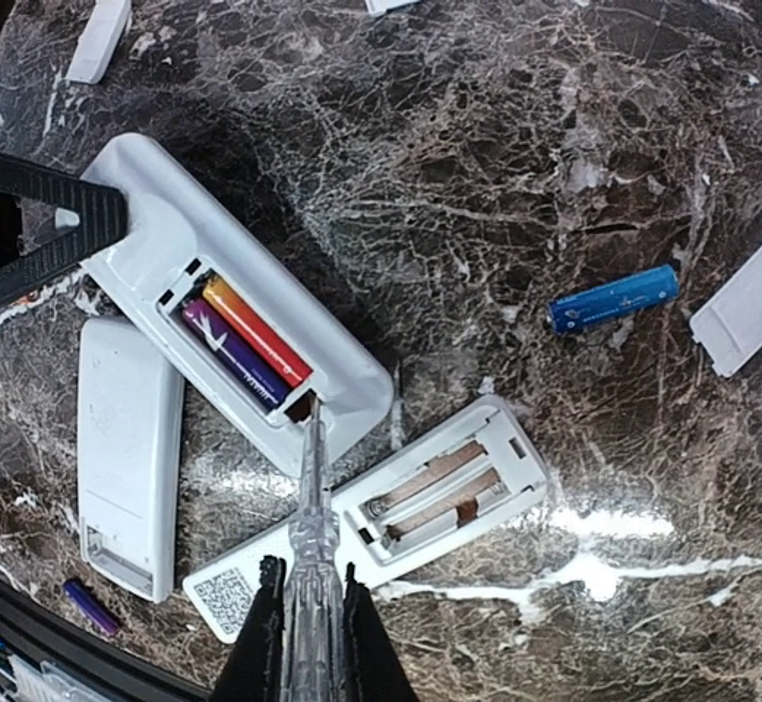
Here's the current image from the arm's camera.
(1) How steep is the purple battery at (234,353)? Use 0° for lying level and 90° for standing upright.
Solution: 14 degrees
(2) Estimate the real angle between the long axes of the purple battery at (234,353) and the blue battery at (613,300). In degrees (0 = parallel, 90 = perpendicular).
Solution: 69 degrees
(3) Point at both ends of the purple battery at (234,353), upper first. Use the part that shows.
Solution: (189,302) and (281,403)
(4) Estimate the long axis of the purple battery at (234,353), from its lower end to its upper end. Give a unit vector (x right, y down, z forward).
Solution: (-0.66, -0.74, -0.13)
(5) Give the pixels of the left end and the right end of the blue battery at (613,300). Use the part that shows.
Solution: (549,321) and (677,279)
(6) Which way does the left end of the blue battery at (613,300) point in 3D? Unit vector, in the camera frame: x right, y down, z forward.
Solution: (-0.92, 0.29, 0.27)
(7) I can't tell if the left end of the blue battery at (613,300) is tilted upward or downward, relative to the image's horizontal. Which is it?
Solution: downward
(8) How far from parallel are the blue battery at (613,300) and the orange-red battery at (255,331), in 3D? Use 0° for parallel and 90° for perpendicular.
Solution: 68 degrees
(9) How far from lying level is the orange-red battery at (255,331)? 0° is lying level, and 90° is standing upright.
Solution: 15 degrees
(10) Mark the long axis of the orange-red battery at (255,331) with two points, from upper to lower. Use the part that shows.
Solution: (207,281) and (303,381)
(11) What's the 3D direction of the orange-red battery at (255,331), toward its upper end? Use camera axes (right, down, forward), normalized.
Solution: (-0.68, -0.72, -0.14)
